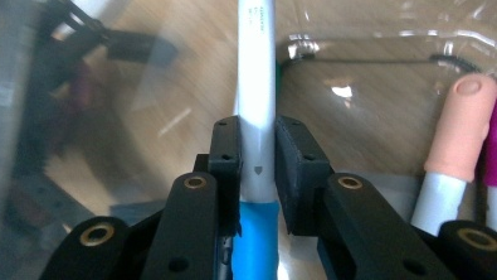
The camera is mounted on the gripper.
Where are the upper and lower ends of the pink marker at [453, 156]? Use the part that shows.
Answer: [479, 74] and [429, 233]
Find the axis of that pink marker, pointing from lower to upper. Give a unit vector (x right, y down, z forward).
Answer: (0.29, -0.96, -0.03)
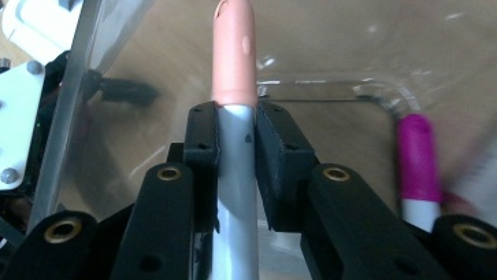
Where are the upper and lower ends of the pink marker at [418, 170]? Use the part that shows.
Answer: [414, 114] and [422, 230]
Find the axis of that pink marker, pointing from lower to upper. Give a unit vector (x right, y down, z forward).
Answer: (0.07, -0.98, 0.18)
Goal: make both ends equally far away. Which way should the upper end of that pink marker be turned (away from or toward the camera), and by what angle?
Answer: turn it toward the camera by 6 degrees
